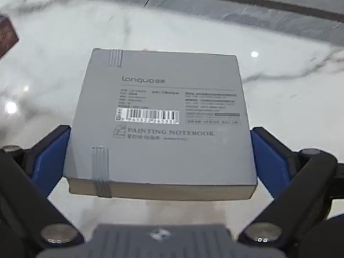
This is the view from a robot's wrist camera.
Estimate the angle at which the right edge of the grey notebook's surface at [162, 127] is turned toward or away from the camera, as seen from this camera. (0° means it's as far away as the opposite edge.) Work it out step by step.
Normal (right, down, forward): x=0.04, y=-0.53, z=-0.85
Result: 1° away.
